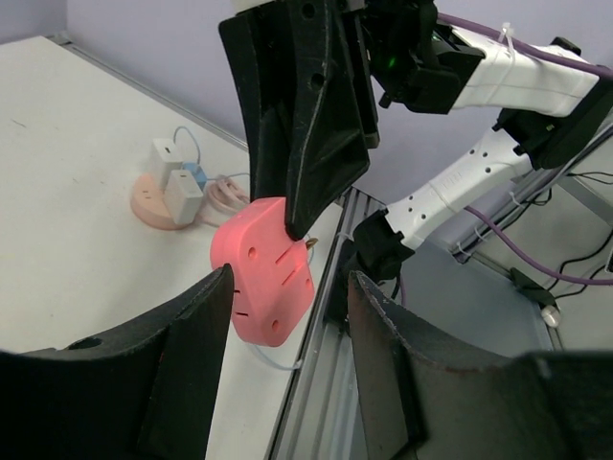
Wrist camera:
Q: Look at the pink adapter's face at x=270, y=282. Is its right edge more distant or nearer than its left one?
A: more distant
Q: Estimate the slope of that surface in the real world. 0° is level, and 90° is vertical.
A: 46 degrees
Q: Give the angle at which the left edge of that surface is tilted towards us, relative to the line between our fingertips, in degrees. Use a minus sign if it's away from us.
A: 59
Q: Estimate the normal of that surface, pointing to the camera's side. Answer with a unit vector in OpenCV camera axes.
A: [0.86, 0.00, -0.51]
